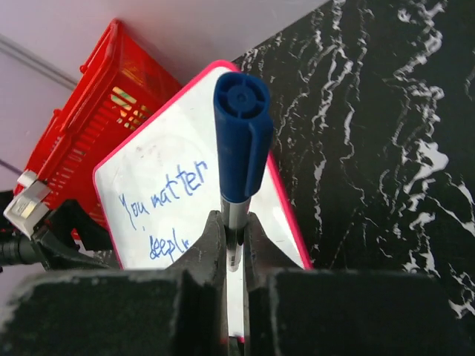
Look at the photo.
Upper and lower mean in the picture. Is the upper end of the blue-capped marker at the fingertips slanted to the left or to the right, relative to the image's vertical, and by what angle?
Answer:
right by 5°
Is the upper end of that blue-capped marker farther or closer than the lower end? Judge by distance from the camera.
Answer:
closer
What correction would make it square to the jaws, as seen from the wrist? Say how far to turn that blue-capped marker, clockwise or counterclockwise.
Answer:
turn it CCW by 3°
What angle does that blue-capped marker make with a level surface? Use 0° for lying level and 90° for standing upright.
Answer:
43°
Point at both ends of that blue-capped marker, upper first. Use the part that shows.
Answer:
(249, 73) and (230, 270)
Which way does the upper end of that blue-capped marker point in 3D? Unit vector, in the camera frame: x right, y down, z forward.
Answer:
[0.04, -0.52, -0.85]
